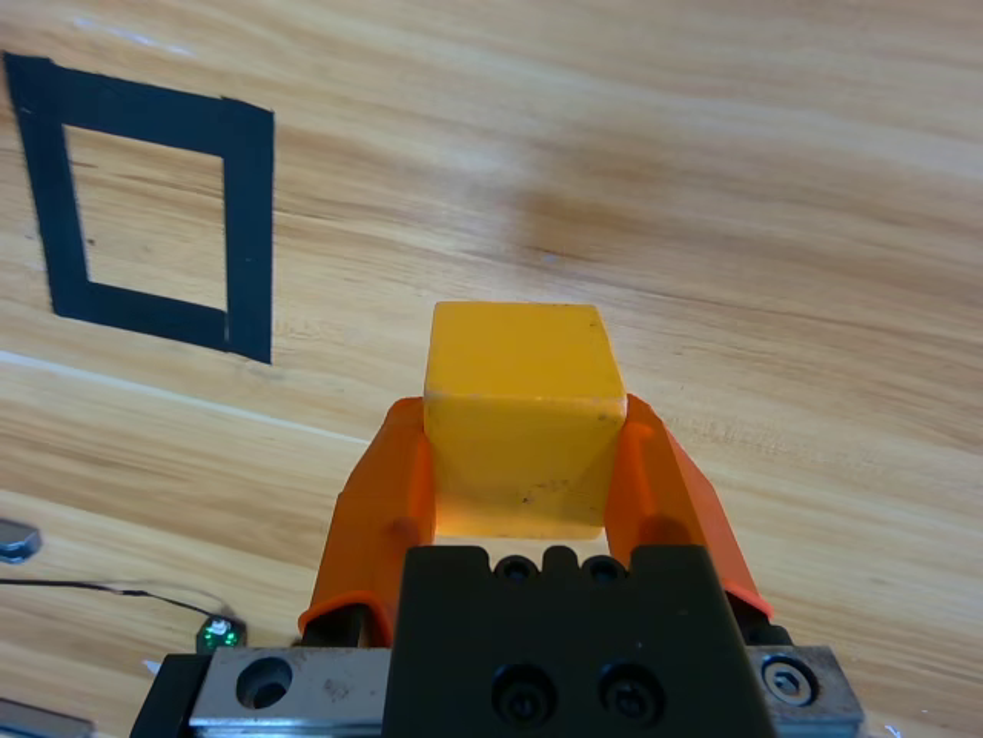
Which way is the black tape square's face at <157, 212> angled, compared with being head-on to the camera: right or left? left
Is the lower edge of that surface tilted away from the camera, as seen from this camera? yes
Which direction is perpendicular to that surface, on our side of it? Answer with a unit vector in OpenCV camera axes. x=-0.15, y=0.45, z=-0.88
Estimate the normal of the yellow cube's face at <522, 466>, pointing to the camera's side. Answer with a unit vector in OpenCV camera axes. x=-0.02, y=0.54, z=-0.84
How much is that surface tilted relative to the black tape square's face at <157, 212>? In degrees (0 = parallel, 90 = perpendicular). 9 degrees
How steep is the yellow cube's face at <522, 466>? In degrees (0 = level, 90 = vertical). 9 degrees
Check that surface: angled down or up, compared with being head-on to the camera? down
